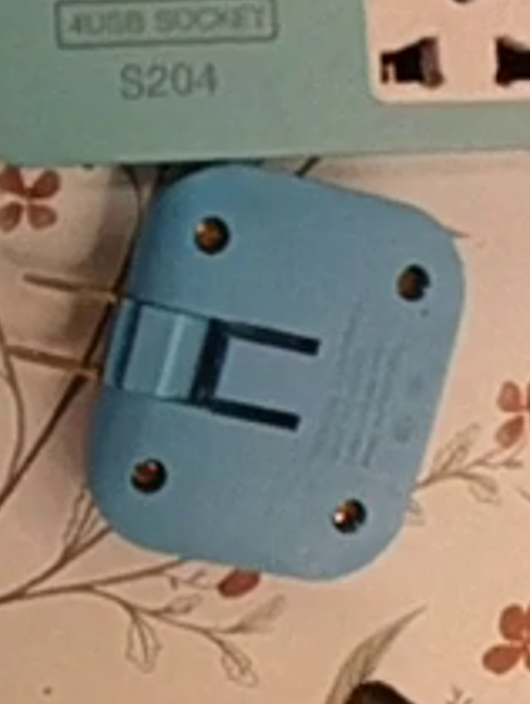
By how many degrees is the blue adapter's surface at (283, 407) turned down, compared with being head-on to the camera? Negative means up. 12
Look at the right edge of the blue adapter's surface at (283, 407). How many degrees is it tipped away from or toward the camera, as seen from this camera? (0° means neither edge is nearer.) 15° away
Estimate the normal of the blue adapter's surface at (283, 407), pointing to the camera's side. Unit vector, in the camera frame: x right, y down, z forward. [0.24, 0.16, -0.96]
